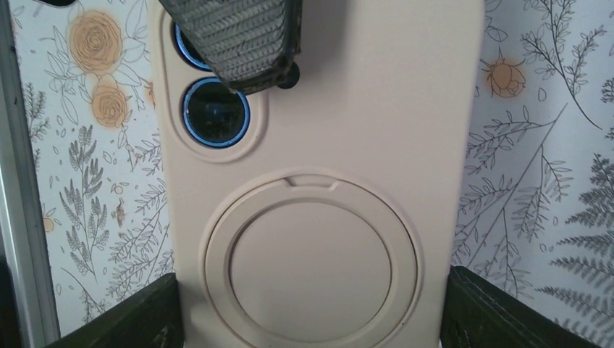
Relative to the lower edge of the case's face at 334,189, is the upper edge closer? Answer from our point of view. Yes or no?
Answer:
Yes
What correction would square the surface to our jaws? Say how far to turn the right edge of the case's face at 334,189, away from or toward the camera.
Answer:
0 deg
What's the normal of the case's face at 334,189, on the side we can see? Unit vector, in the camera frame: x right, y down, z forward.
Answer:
x=-0.03, y=0.22, z=-0.97
